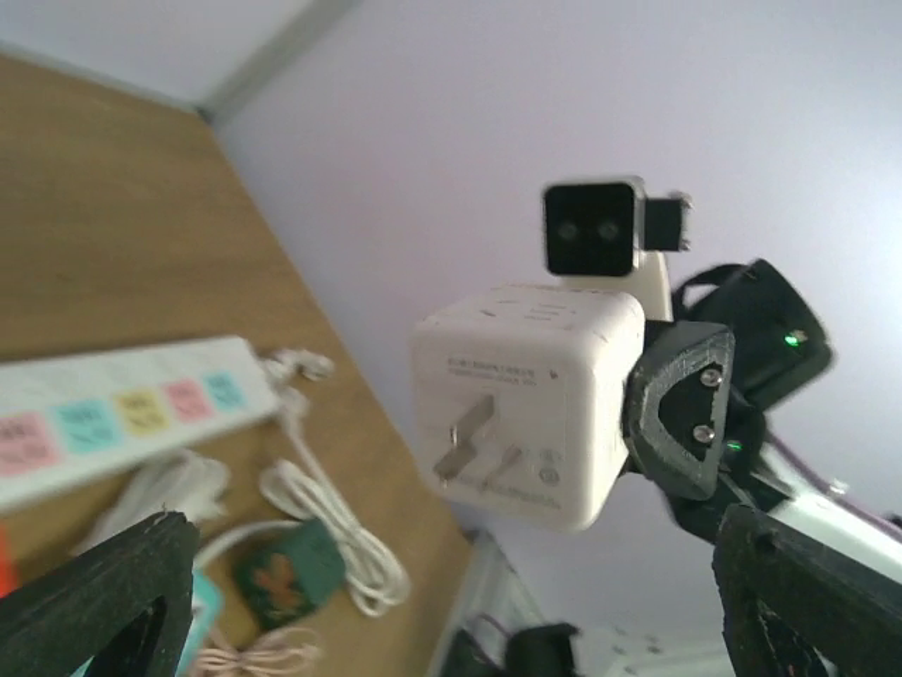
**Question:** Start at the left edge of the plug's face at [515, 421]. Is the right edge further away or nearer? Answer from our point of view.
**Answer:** nearer

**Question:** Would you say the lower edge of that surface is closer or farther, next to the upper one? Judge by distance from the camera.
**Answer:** farther

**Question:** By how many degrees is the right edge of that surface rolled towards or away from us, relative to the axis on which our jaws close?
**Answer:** 25° towards

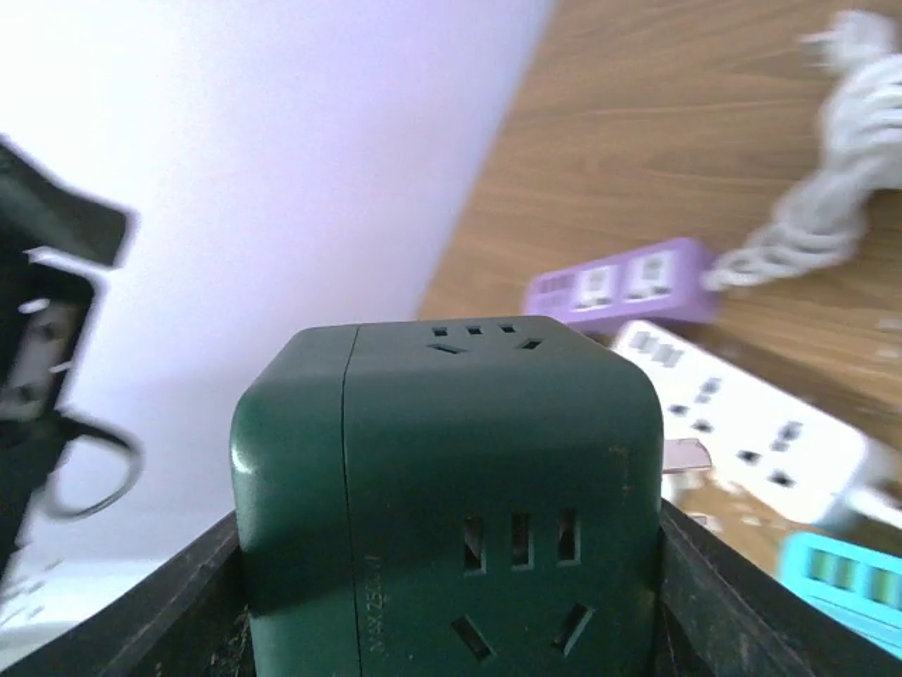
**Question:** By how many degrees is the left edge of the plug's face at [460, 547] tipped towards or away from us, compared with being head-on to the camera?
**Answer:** 8° towards

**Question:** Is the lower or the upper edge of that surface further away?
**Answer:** lower

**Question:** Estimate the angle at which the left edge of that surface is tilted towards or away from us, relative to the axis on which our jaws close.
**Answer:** 7° towards

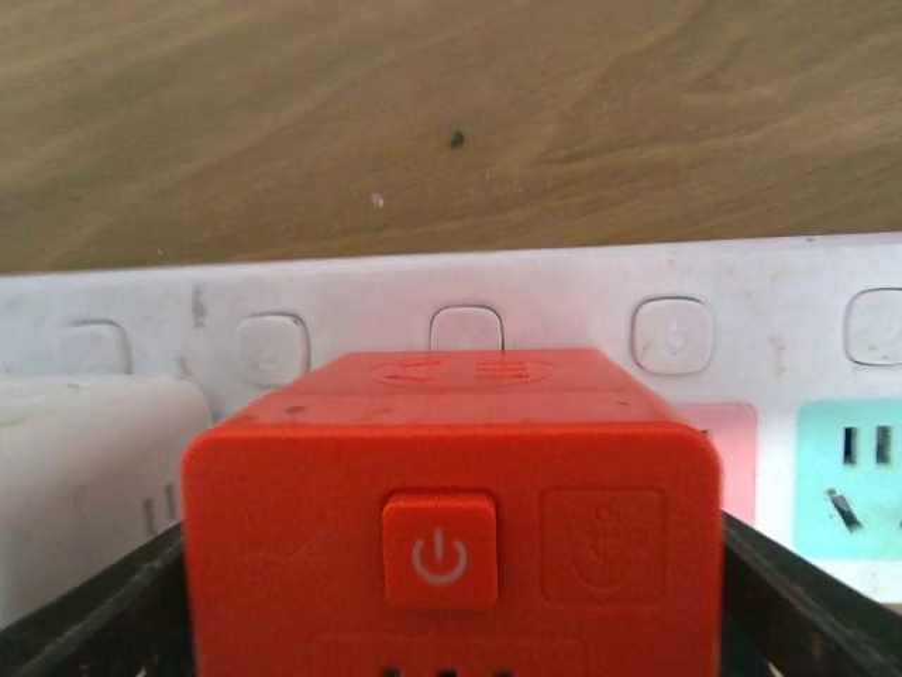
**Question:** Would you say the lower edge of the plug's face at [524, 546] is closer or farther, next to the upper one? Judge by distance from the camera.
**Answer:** farther

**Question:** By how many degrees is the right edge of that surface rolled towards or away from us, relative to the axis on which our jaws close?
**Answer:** 3° towards

